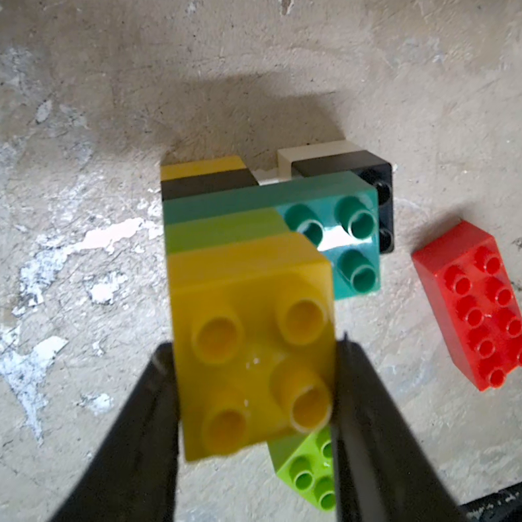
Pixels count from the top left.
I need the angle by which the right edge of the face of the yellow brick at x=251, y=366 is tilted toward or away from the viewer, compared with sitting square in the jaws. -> away by 11°
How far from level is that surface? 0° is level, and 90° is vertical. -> 10°
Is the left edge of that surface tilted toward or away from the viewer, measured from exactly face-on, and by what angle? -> toward by 11°
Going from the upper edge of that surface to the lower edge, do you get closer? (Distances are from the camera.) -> no
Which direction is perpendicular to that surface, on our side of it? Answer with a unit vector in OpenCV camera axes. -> (0.19, 0.25, -0.95)
